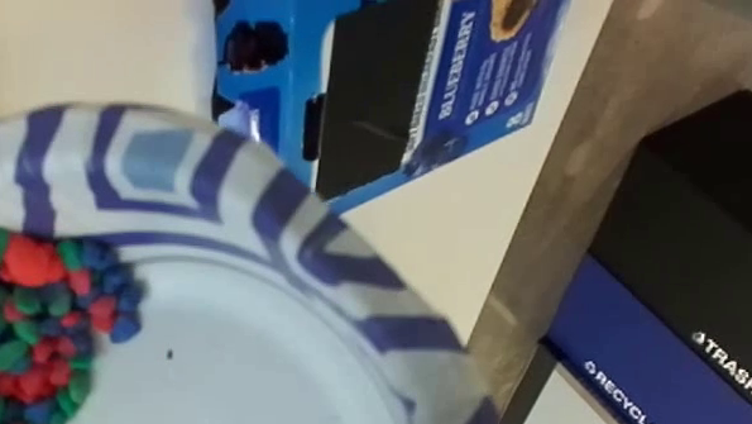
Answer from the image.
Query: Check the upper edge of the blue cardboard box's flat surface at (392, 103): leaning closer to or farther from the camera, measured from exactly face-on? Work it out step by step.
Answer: Normal (right, down, forward): (0.59, 0.64, -0.49)
Result: Closer.
